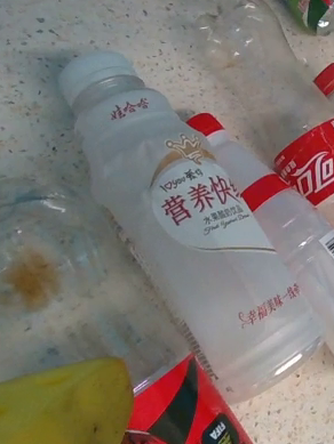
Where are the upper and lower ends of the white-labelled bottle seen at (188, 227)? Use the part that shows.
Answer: (83, 56) and (282, 378)
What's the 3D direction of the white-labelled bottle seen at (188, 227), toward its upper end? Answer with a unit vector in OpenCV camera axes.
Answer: (-0.48, -0.84, 0.25)
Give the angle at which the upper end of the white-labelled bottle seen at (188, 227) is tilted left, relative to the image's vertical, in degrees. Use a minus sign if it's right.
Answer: 32
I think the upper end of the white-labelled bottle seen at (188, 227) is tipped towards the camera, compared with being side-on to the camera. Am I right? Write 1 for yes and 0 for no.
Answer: 0
